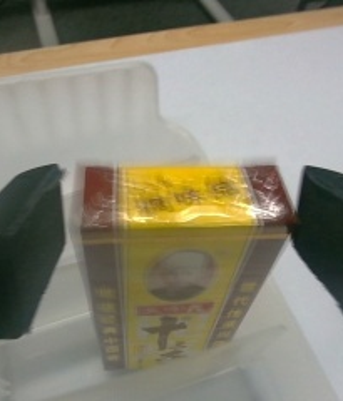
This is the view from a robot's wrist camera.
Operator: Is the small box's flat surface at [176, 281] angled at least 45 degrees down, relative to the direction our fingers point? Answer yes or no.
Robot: No.
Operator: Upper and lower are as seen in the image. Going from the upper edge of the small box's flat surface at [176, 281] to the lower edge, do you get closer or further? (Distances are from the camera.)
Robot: Further.
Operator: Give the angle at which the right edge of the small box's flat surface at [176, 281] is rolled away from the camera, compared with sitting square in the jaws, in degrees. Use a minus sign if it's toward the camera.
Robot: 5
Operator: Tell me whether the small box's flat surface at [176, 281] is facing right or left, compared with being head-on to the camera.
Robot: Right.
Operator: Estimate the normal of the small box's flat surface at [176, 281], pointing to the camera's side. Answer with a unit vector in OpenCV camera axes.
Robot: x=0.12, y=0.72, z=-0.69
